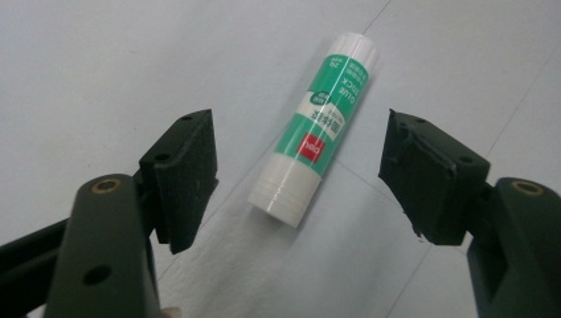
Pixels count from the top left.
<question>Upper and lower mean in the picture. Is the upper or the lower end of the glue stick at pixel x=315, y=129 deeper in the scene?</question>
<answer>Upper.</answer>
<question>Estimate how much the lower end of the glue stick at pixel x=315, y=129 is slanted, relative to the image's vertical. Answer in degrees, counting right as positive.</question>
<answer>-28</answer>
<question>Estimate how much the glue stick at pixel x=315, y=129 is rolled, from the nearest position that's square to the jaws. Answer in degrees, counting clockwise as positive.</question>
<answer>32</answer>
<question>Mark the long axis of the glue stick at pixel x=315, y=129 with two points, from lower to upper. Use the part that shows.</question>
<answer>x=270, y=214 and x=364, y=36</answer>
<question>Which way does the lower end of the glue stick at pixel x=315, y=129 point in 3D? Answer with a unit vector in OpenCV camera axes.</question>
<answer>x=-0.47, y=0.86, z=-0.21</answer>
